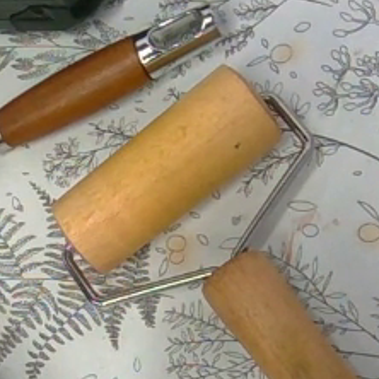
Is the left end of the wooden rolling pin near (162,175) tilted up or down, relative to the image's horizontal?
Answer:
down
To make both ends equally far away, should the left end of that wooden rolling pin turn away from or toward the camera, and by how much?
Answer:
turn it toward the camera by 1 deg
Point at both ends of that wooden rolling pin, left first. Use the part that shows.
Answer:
(71,245) and (261,100)
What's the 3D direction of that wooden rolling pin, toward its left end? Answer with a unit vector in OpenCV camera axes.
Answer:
[-0.80, 0.60, 0.00]
